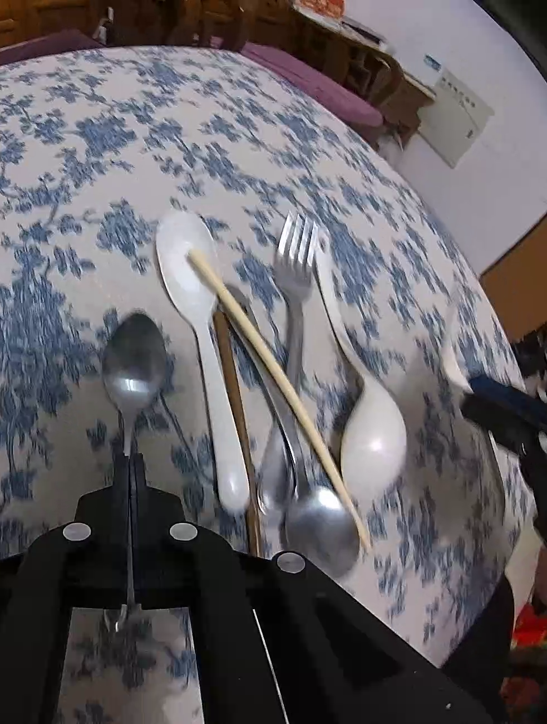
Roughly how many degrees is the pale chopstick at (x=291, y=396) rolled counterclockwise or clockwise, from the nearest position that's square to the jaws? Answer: CCW by 34 degrees
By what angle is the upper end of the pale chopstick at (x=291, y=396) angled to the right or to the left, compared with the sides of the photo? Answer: left by 31 degrees
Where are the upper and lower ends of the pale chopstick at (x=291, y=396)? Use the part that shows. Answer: (x=190, y=250) and (x=369, y=552)
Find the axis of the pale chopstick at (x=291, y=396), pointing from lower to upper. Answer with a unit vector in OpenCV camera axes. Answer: x=-0.55, y=-0.83, z=0.00
